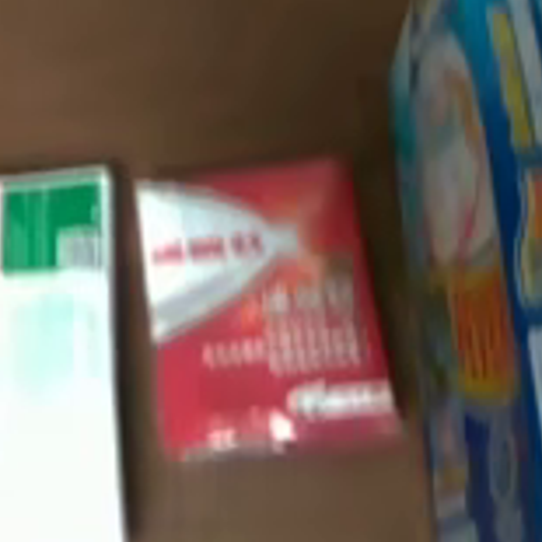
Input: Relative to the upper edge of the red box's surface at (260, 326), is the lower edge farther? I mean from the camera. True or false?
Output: false
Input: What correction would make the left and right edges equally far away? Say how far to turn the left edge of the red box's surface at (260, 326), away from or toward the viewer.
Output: turn it 4 degrees toward the viewer
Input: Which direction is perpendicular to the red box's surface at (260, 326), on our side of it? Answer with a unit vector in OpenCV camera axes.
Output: [-0.05, -0.29, -0.96]
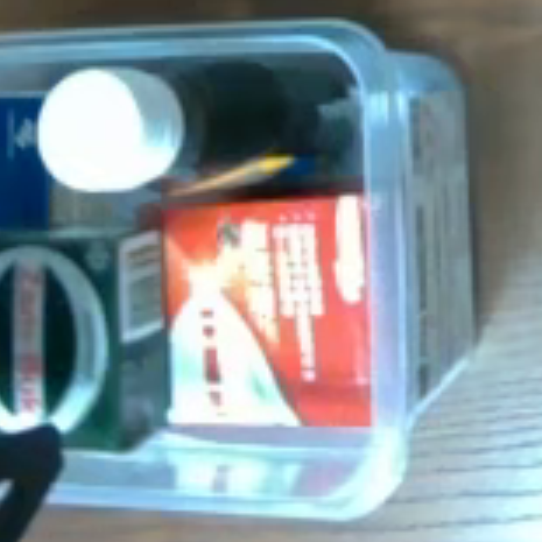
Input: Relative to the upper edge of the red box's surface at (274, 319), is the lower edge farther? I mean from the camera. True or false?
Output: true
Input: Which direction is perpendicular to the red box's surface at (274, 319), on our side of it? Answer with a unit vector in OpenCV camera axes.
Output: [-0.47, 0.23, -0.85]
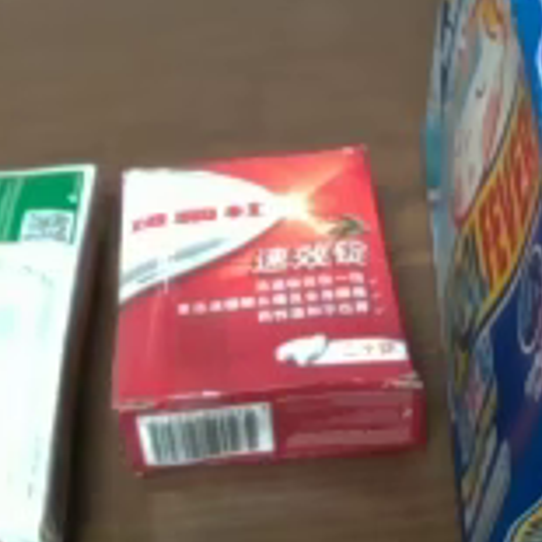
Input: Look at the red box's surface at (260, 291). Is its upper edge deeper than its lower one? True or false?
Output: true
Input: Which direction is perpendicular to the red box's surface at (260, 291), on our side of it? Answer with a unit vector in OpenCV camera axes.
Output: [-0.10, -0.68, -0.73]
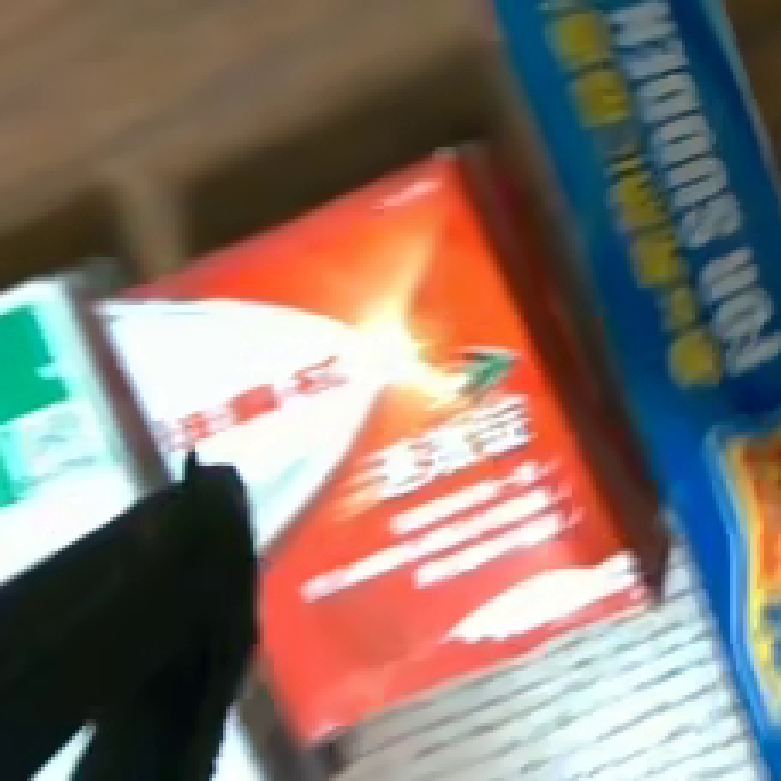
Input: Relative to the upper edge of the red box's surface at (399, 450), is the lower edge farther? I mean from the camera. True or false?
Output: true
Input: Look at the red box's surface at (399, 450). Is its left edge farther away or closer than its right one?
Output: farther away
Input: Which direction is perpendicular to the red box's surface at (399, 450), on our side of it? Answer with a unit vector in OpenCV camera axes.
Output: [-0.32, 0.27, -0.91]
